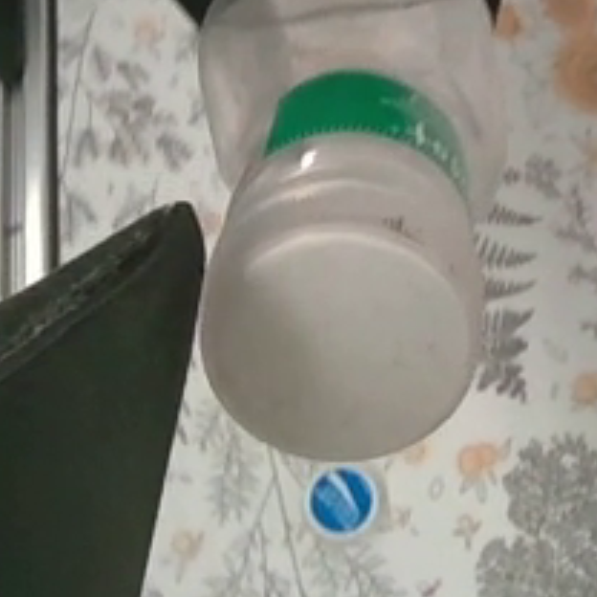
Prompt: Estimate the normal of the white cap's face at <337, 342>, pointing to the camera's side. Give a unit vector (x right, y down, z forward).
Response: (-0.08, 0.50, -0.86)

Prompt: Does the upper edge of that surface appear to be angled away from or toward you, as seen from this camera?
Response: Toward me

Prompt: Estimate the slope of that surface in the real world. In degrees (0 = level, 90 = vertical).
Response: 46 degrees

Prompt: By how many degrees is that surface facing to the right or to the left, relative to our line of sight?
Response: 3 degrees to the left

